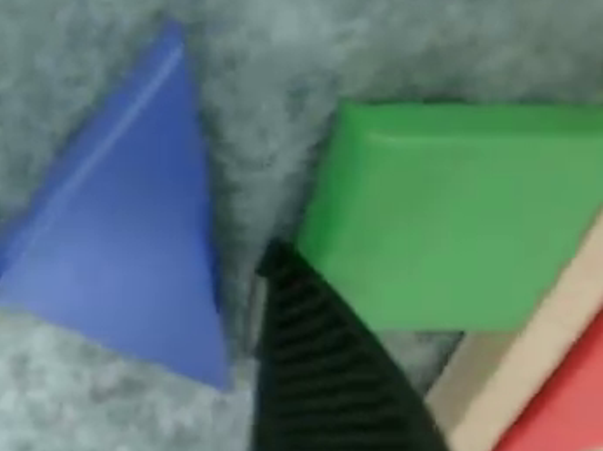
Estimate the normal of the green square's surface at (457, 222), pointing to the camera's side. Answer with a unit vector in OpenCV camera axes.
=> (0.26, 0.65, -0.72)
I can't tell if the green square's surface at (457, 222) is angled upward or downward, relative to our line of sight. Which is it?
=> Downward
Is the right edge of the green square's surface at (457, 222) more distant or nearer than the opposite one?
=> More distant
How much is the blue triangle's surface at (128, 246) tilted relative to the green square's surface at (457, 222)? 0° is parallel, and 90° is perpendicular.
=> 2°
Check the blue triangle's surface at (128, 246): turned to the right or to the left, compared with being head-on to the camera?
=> To the right
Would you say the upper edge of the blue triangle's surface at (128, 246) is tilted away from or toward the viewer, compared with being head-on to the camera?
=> Toward the viewer
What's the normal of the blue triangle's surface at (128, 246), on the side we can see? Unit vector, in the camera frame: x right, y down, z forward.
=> (0.26, 0.67, -0.70)
